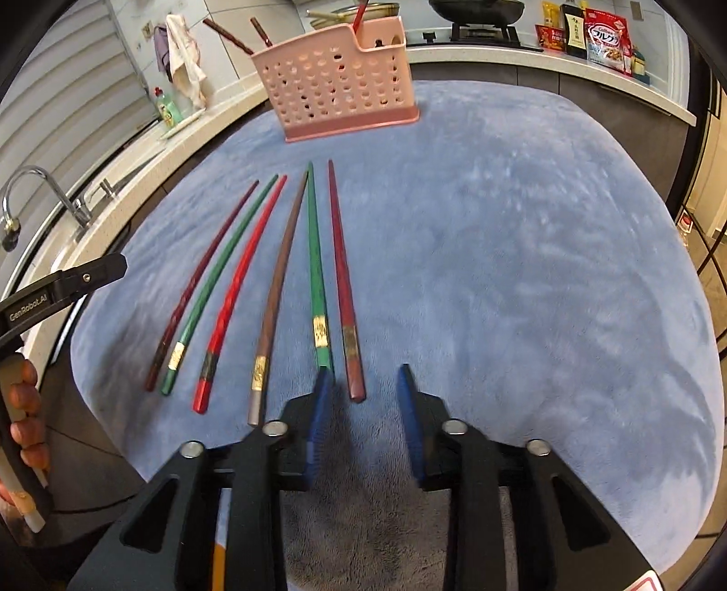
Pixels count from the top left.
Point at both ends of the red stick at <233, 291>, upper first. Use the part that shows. <285, 175> and <198, 413>
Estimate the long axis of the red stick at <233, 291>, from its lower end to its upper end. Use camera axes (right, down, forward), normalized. (0.06, -0.82, 0.57)
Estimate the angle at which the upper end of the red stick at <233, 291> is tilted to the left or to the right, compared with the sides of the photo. 20° right
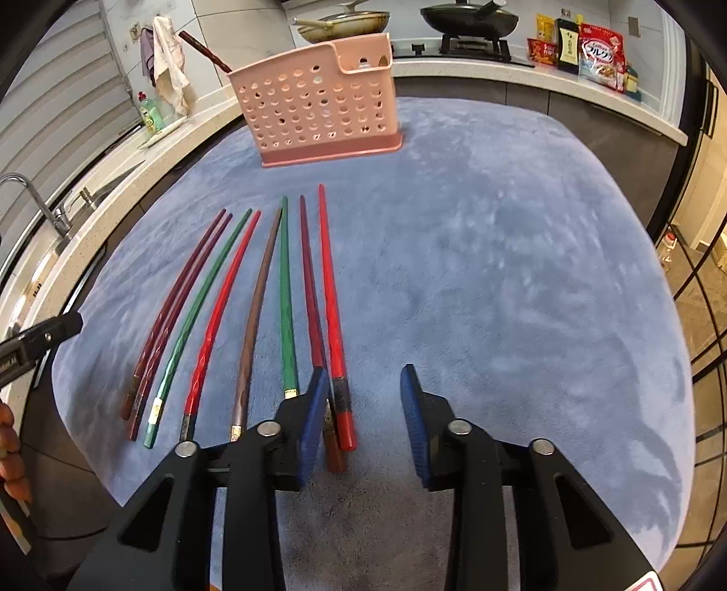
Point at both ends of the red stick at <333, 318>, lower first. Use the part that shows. <349, 451> and <321, 184>
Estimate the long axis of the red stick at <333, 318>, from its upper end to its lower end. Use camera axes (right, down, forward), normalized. (0.15, 0.78, -0.60)
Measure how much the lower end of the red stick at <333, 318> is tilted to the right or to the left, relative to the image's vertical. 6° right
